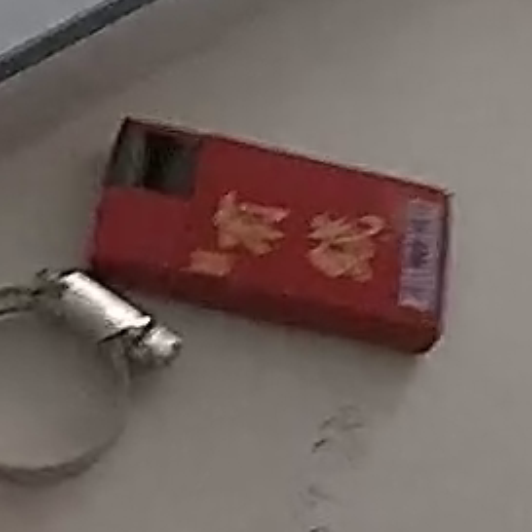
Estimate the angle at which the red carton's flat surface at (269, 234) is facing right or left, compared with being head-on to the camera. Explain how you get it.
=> Normal (right, down, forward): x=0.22, y=-0.42, z=-0.88
Result: Right by 15 degrees
